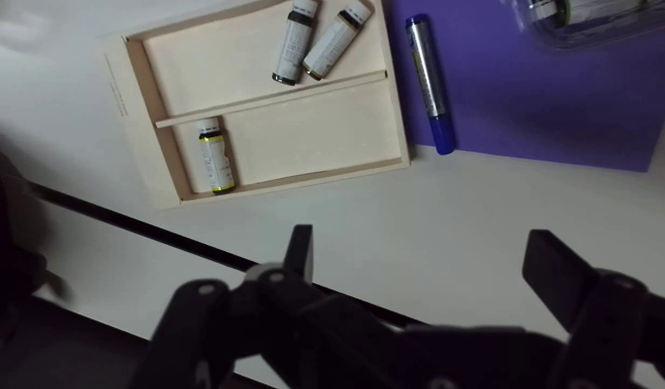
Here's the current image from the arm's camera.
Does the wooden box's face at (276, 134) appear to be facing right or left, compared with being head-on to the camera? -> Left
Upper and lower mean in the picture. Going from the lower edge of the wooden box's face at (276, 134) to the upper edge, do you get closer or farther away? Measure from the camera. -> Closer
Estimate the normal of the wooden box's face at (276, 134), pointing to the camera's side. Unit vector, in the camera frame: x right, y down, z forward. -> x=-0.19, y=0.30, z=-0.94
